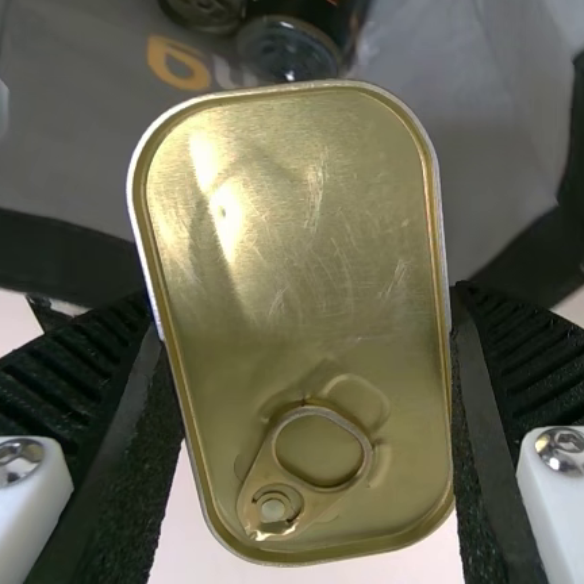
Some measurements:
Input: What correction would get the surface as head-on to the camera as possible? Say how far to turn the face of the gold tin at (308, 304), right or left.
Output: 0 degrees.
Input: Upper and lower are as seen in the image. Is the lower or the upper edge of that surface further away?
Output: The lower edge.
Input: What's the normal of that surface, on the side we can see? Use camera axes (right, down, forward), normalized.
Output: [-0.04, 0.19, -0.98]
